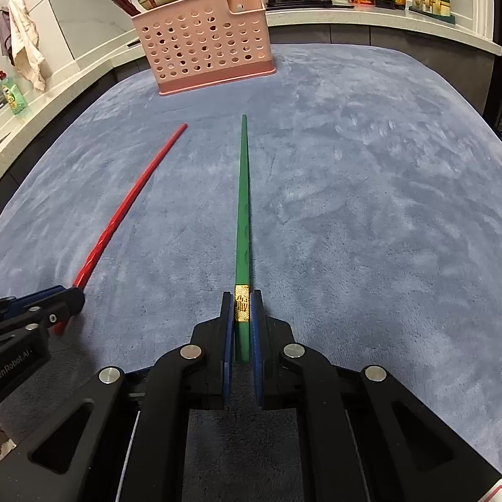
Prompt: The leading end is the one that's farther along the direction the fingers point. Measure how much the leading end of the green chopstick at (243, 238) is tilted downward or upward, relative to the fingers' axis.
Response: 34° up.

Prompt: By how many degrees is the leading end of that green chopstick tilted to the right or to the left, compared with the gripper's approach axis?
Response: 0°.

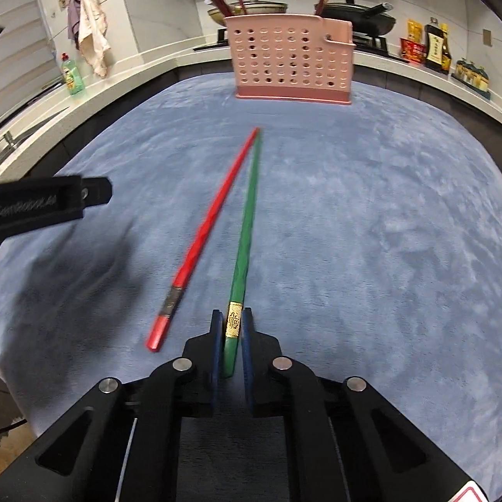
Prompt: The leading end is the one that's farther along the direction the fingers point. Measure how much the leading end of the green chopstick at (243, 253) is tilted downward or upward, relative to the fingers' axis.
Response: 42° up.

